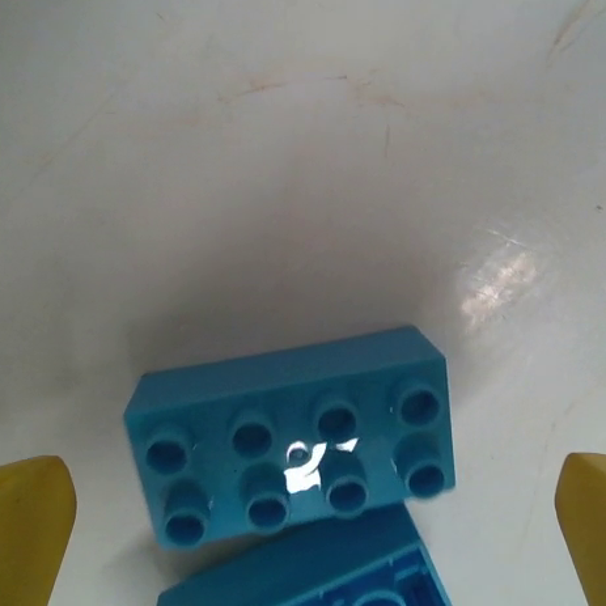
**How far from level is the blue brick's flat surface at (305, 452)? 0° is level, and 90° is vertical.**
1°

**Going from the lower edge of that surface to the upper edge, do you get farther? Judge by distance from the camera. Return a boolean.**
False

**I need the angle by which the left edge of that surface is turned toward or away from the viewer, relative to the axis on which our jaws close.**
7° toward the viewer

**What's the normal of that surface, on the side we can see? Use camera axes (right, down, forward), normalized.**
x=0.11, y=0.28, z=-0.95

